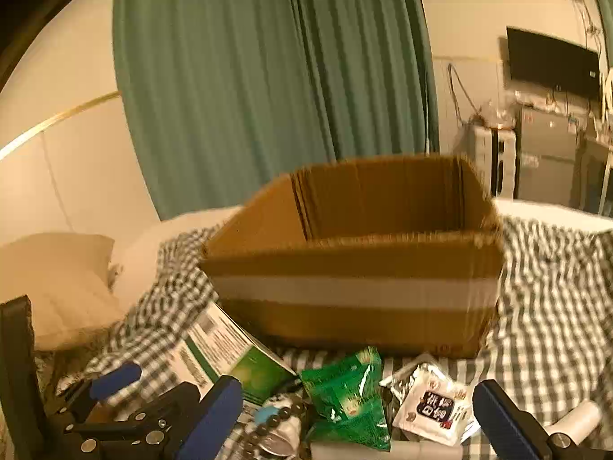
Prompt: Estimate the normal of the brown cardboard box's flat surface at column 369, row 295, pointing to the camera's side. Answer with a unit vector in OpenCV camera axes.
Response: x=-0.32, y=0.48, z=-0.82

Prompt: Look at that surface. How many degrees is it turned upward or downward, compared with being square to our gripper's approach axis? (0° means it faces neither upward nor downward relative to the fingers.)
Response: down by 28°

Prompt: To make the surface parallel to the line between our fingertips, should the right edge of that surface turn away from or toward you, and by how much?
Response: turn it away from me by 10°

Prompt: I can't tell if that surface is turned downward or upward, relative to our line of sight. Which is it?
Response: down

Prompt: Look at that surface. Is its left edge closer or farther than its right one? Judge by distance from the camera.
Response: farther

